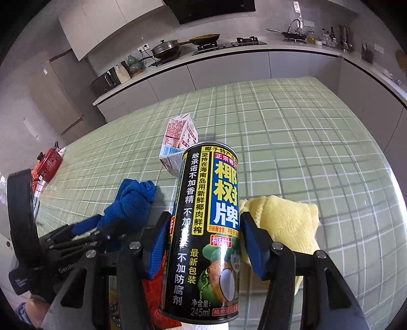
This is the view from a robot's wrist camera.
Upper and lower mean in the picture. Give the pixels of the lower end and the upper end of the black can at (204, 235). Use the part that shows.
(193, 324) and (214, 142)
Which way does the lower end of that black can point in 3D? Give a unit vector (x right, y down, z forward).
x=-0.12, y=0.81, z=-0.58
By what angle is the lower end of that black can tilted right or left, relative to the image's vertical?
7 degrees left
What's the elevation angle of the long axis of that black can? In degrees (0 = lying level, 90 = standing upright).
2 degrees
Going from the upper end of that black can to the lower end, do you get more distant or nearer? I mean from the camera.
Nearer
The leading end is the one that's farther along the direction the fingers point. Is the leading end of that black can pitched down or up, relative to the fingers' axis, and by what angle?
43 degrees up
